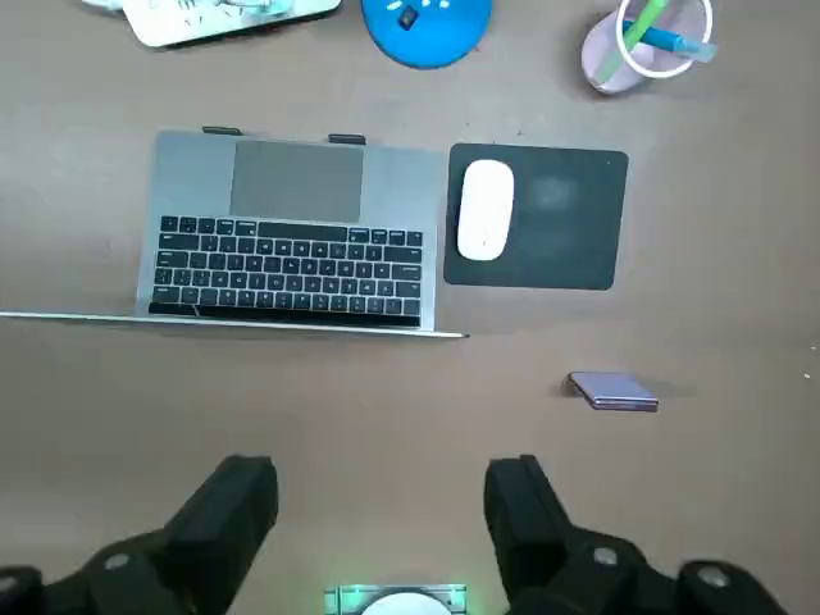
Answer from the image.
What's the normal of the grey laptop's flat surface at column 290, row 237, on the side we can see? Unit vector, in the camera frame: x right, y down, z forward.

(0.06, -0.10, -0.99)

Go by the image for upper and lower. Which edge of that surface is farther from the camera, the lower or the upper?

Upper.

